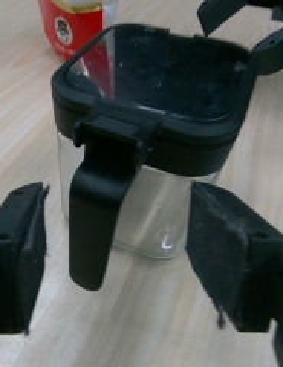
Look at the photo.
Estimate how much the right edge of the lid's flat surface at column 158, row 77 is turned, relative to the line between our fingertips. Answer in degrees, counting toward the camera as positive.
0
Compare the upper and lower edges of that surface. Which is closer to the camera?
The lower edge
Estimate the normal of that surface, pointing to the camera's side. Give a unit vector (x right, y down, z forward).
x=0.11, y=-0.65, z=-0.75
